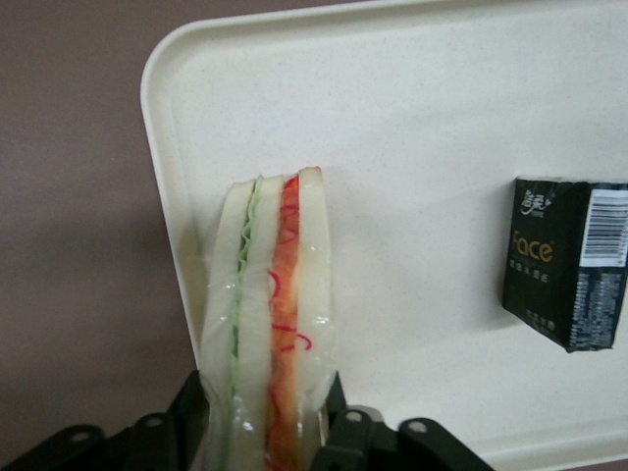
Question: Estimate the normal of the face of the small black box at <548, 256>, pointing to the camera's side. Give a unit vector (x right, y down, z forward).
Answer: (-1.00, 0.00, -0.09)

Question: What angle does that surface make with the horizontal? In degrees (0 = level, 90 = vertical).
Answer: 88 degrees

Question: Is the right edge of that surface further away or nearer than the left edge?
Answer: nearer

